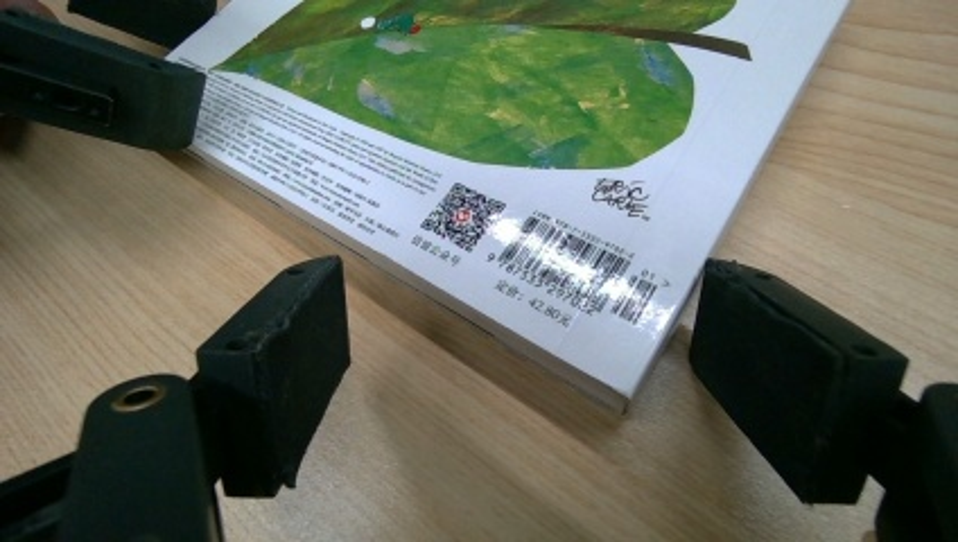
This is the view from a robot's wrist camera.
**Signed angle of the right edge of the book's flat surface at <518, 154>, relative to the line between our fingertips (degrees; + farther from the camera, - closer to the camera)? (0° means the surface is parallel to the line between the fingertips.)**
-11

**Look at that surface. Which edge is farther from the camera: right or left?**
Left

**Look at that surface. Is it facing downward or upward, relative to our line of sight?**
Up

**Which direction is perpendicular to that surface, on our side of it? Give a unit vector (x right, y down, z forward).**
(-0.18, -0.45, -0.88)

